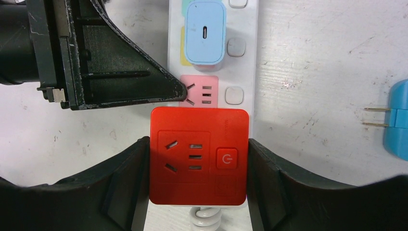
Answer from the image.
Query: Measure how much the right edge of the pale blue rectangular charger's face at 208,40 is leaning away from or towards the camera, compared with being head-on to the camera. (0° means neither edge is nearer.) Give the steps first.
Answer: Normal (right, down, forward): [-0.15, 0.06, -0.99]
Result: 8 deg towards.
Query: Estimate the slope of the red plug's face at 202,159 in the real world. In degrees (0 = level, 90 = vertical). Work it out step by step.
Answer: Normal (right, down, forward): [0.02, 0.00, -1.00]
Up: [-0.34, 0.04, -0.94]
Result: 21 deg.
